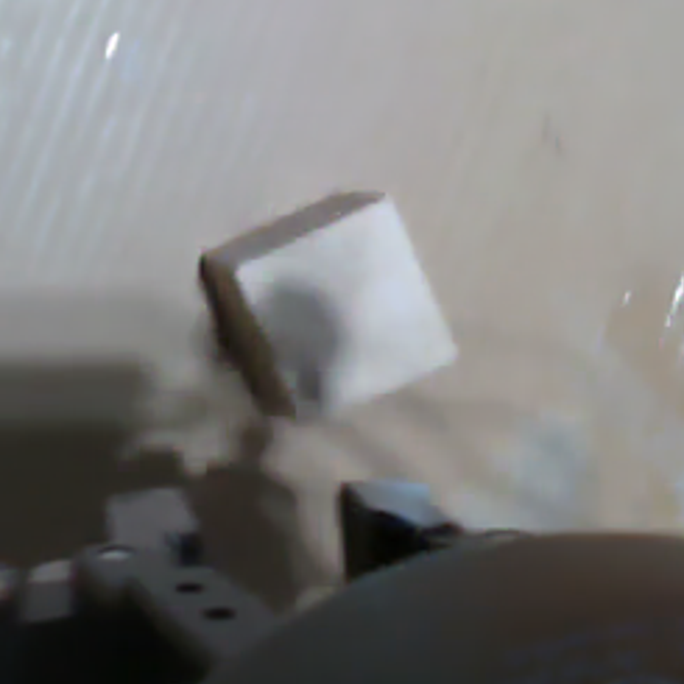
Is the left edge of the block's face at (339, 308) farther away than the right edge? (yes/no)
no
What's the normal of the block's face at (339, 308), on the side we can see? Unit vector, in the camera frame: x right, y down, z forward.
(0.27, 0.12, -0.96)
